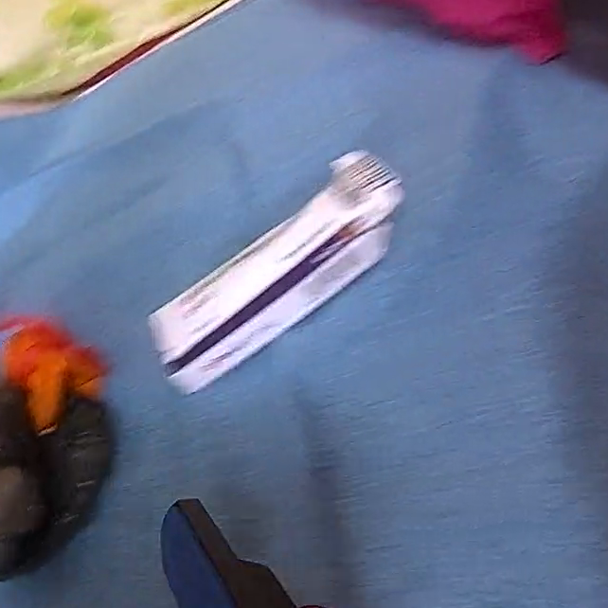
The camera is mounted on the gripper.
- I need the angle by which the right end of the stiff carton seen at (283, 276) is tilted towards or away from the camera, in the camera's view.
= Towards the camera by 3 deg.
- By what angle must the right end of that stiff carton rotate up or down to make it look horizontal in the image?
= Turn it down by 38 deg.
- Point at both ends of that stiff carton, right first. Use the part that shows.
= (401, 178) and (160, 370)
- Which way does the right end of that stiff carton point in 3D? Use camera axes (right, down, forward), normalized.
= x=0.81, y=-0.59, z=-0.05
